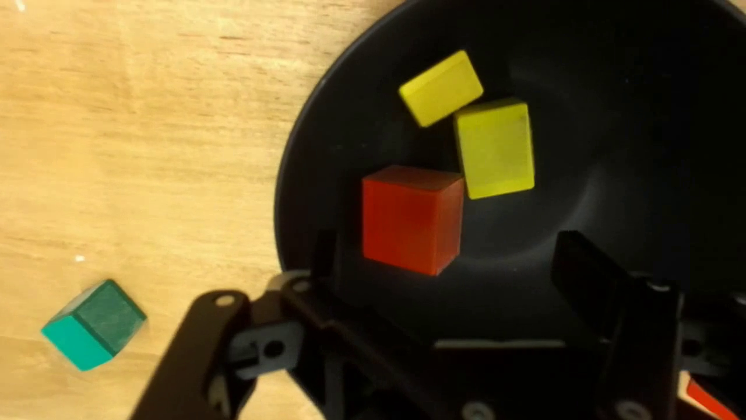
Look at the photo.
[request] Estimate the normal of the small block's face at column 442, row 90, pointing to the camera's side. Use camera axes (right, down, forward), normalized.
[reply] (0.13, 0.63, -0.76)
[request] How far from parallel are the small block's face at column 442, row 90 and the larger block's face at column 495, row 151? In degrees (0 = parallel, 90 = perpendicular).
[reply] 19°.
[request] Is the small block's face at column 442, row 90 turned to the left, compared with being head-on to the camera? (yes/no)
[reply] No.
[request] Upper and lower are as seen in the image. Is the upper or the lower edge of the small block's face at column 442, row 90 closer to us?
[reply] Upper.
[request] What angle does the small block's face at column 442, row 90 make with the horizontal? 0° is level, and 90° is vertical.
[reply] 20°.
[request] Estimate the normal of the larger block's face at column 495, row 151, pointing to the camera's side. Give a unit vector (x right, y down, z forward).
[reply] (-0.10, 0.44, -0.89)
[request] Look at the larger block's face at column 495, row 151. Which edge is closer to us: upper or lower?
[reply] Upper.
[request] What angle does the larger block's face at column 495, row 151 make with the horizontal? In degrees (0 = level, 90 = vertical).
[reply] 2°.
